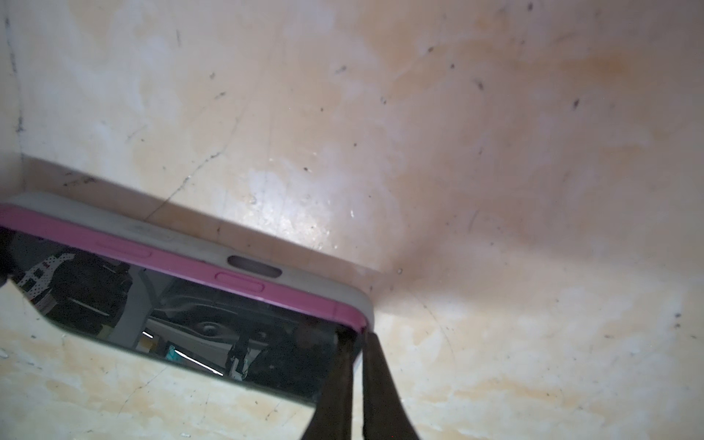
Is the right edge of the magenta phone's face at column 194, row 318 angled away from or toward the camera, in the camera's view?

toward

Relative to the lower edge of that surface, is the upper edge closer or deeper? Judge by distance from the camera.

closer

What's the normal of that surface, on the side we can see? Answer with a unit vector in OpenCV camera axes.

x=-0.09, y=0.45, z=-0.89

